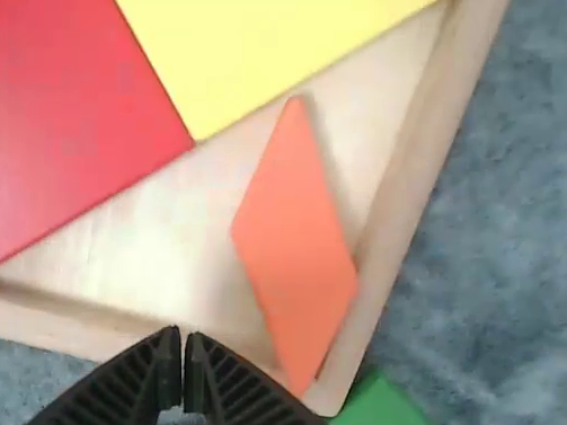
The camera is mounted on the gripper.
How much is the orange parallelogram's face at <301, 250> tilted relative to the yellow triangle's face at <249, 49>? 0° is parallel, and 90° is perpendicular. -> 6°.
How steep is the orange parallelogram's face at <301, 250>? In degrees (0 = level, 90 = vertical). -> 6°.
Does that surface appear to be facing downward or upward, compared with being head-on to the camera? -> Down.
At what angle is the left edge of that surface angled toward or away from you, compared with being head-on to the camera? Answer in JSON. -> {"direction": "toward", "degrees": 5}
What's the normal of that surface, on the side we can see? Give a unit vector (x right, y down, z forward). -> [0.05, 0.12, -0.99]
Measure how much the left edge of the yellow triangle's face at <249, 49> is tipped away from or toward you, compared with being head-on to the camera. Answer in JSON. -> {"direction": "toward", "degrees": 4}
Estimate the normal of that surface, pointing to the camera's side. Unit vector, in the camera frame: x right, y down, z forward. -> [0.14, 0.17, -0.97]
